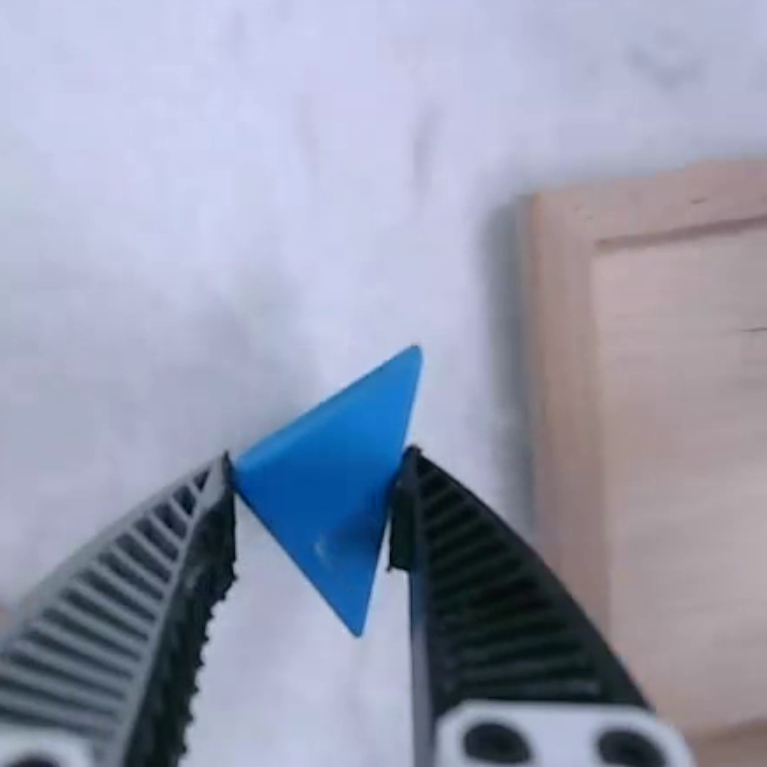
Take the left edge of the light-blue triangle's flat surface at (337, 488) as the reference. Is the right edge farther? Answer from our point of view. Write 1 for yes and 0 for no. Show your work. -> Normal (right, down, forward): x=0.27, y=0.24, z=-0.93
Result: 1
